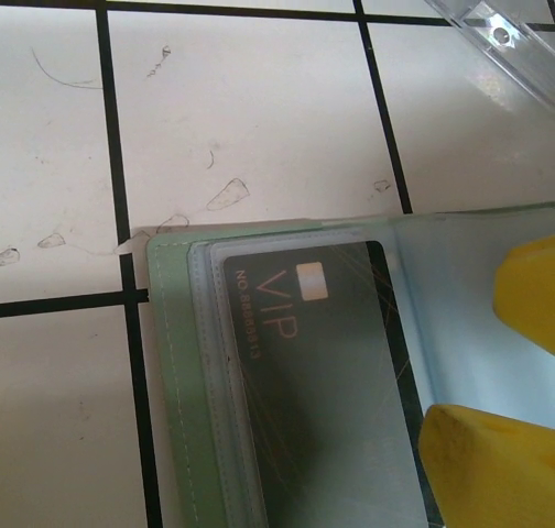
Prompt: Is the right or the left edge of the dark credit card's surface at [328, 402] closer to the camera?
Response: the left edge

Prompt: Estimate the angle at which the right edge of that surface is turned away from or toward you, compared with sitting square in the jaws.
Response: away from me by 15°

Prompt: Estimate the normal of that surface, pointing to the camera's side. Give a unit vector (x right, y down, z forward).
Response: x=0.41, y=-0.18, z=-0.90

